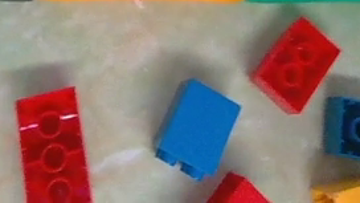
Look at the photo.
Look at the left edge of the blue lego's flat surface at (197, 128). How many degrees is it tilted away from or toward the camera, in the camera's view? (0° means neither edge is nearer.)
toward the camera by 12°
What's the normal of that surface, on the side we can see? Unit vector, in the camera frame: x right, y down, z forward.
[0.17, -0.02, -0.99]
